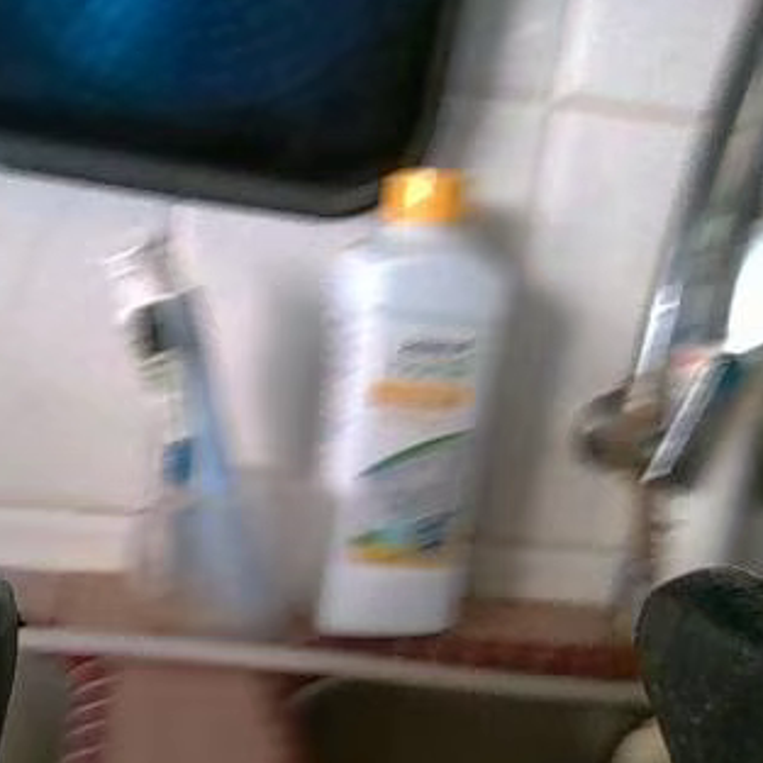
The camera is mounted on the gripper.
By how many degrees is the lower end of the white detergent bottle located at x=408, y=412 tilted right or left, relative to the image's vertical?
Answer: 4° left
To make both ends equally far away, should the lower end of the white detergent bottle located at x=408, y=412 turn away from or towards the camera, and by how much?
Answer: turn it 6° towards the camera
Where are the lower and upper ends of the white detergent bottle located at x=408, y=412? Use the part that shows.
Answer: x=392, y=640 and x=426, y=169
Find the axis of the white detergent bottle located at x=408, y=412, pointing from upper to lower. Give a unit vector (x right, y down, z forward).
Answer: [-0.05, 1.00, 0.08]
